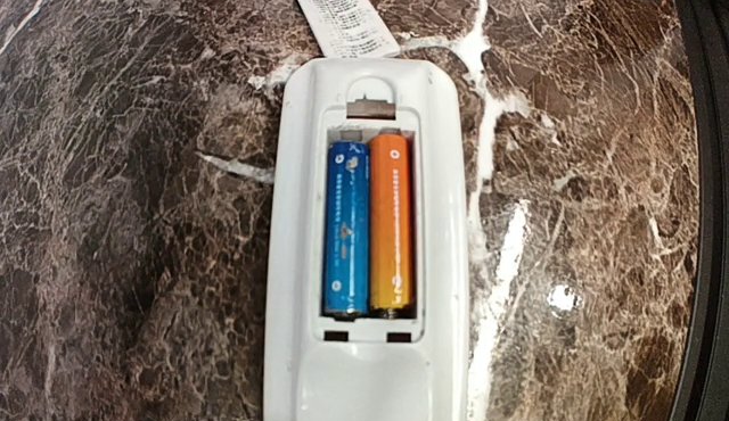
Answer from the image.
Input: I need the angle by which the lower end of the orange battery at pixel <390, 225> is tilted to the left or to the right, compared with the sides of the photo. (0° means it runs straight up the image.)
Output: 2° to the right
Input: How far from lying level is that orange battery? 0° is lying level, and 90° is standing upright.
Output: 0°
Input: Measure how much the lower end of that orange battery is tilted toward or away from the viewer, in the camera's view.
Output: 16° toward the viewer
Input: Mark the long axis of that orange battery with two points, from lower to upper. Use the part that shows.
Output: <393, 316> and <386, 134>
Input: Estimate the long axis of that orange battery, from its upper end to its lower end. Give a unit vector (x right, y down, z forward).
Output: (0.02, 0.96, -0.29)
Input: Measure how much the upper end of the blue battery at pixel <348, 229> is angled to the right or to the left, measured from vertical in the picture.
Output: 2° to the right
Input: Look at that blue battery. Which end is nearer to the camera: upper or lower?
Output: the lower end
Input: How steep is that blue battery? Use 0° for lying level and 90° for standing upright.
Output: 1°
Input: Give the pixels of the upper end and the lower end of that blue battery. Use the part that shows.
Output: <351, 141> and <345, 317>
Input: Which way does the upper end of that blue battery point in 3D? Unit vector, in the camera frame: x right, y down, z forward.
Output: (0.02, -0.95, 0.31)
